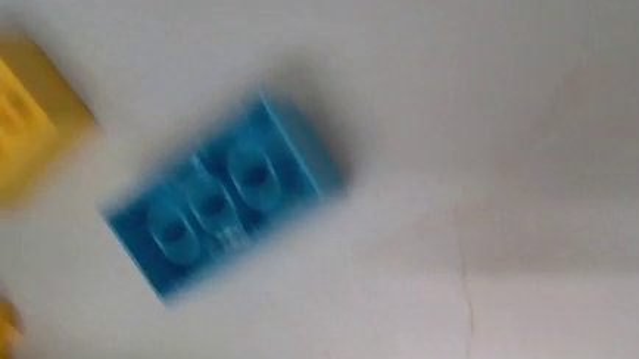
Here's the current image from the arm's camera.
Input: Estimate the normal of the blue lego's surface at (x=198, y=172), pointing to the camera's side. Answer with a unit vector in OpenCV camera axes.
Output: (-0.35, 0.07, -0.94)
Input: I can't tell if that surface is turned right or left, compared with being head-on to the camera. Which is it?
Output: left
